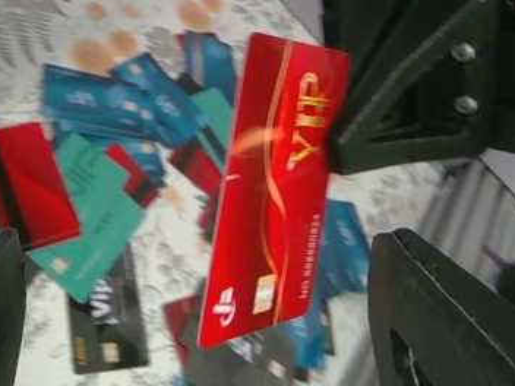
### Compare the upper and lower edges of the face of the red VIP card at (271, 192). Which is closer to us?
Upper

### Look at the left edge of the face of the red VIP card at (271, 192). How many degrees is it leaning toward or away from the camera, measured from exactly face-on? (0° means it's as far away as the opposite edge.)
54° toward

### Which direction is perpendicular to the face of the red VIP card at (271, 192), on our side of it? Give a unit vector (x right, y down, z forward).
(0.77, 0.26, -0.58)

